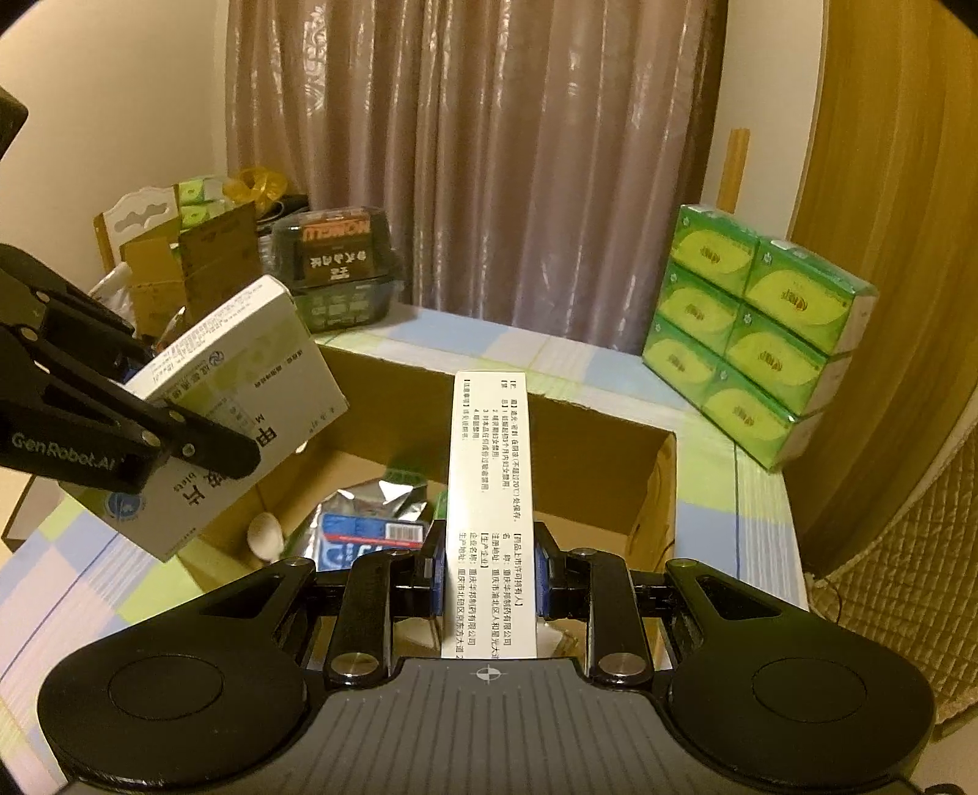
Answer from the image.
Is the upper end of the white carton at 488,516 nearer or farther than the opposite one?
farther
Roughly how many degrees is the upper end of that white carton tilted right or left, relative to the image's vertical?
left by 1°
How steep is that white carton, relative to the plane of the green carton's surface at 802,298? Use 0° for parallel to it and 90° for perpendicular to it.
22°
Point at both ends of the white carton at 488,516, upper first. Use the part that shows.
486,372 and 490,658
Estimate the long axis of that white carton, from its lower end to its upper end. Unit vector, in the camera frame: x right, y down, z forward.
x=-0.02, y=-0.79, z=0.61
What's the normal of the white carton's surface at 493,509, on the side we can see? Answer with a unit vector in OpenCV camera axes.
x=0.01, y=-0.61, z=-0.79
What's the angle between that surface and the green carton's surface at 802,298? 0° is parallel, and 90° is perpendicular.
76°
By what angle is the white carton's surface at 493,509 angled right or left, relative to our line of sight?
right by 1°
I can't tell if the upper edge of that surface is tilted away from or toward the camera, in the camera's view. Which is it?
away from the camera
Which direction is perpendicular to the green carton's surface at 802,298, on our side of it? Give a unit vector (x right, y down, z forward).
x=-0.89, y=0.15, z=-0.42
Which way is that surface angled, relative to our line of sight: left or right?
left
